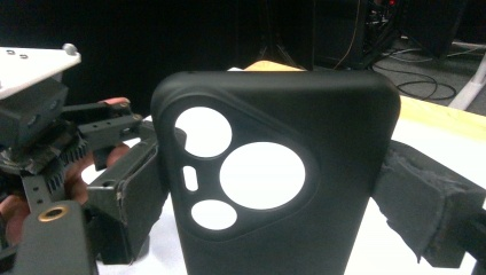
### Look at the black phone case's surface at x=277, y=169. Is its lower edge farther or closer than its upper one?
farther

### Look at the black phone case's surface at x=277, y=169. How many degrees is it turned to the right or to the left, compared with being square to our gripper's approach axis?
0 degrees

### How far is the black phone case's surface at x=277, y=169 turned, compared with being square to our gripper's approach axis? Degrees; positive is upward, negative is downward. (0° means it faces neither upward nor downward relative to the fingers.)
-6

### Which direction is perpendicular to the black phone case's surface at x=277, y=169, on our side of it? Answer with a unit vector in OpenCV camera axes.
x=0.00, y=0.40, z=-0.92

